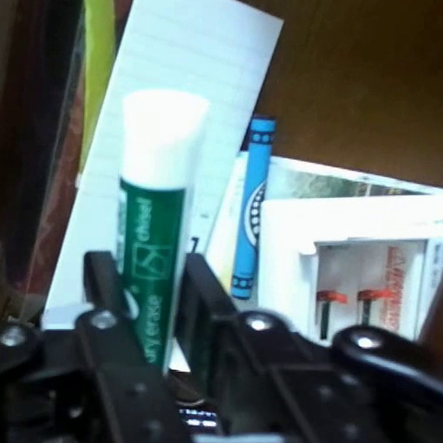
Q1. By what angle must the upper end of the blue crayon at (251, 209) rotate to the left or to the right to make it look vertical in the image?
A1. Turn it left by 7 degrees

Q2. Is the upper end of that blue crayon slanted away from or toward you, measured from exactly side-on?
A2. Toward

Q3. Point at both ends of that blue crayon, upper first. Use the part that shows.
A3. (262, 117) and (240, 299)

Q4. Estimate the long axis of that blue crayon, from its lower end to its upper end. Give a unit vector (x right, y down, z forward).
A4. x=0.10, y=-0.97, z=-0.22

